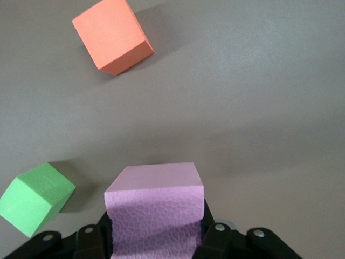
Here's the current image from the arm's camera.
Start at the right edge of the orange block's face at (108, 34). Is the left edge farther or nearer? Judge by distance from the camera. farther
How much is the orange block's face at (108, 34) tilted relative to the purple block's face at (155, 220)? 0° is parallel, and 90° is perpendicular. 5 degrees
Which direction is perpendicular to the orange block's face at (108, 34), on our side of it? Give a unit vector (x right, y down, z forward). x=-0.09, y=0.15, z=-0.98
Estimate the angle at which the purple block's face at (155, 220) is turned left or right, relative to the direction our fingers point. left by 2 degrees
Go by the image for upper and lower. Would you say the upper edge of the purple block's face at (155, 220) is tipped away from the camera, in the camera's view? no
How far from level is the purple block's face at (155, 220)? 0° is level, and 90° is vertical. 5 degrees
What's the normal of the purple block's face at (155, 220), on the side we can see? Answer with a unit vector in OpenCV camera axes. x=-0.04, y=0.09, z=-1.00
